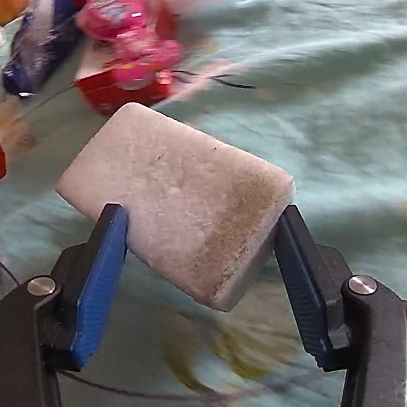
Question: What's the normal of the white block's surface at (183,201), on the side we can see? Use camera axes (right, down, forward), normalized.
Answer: x=-0.30, y=-0.41, z=-0.86

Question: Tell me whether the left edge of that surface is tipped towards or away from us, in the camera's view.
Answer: away from us

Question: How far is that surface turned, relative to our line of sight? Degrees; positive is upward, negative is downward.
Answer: 26

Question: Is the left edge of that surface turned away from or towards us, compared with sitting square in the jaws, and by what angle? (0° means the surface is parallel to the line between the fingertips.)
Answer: 18° away from us

